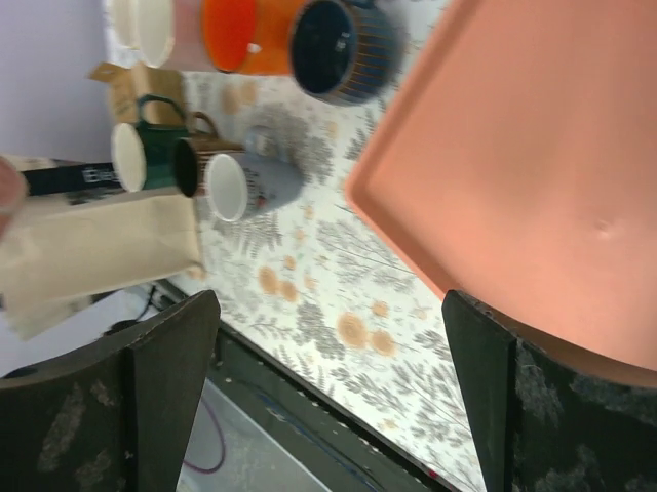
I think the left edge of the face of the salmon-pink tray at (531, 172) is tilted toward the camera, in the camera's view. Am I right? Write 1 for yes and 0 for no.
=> 0
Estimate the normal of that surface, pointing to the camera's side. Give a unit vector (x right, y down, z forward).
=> [-0.67, 0.20, -0.71]
